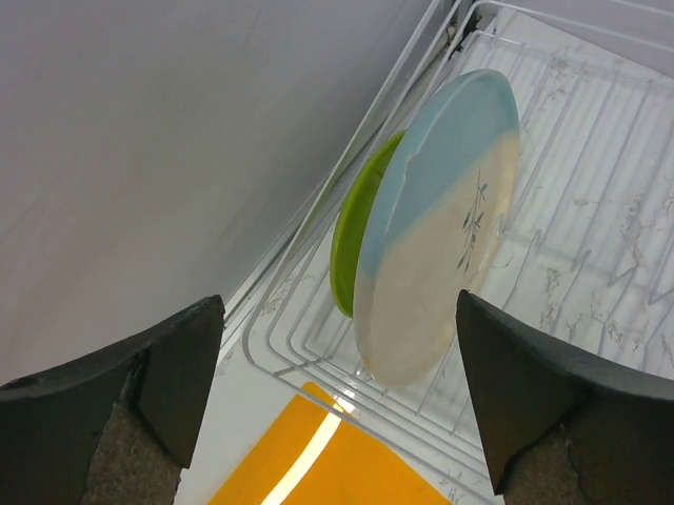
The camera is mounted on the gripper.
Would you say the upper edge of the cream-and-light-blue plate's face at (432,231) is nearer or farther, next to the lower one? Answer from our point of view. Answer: Nearer.
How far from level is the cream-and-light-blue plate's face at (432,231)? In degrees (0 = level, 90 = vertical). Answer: 73°.
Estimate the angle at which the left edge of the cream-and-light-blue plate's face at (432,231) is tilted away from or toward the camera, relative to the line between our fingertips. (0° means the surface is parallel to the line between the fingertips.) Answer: Toward by 52°.
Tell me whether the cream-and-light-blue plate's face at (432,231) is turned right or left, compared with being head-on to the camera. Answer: Right.
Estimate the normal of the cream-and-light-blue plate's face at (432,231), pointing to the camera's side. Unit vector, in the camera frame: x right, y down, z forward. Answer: x=0.78, y=0.32, z=-0.54
